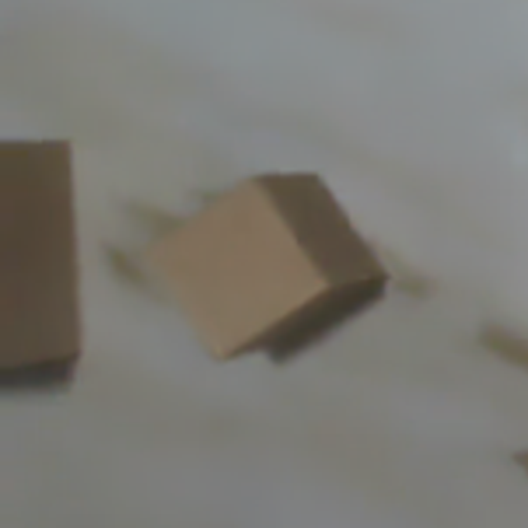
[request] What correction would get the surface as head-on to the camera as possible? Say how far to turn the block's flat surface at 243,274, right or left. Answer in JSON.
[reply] {"turn": "right", "degrees": 29}
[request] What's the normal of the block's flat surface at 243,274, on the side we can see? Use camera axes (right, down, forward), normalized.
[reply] [-0.48, 0.06, -0.88]
